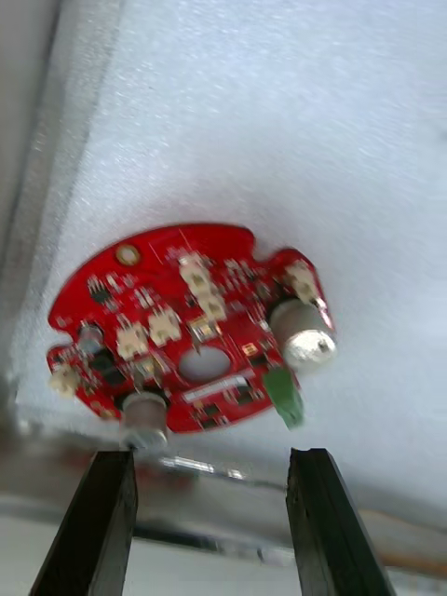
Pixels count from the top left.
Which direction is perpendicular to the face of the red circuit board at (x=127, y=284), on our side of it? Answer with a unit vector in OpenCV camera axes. (0.14, 0.59, -0.79)
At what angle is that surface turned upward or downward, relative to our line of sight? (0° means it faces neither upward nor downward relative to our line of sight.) down by 34 degrees
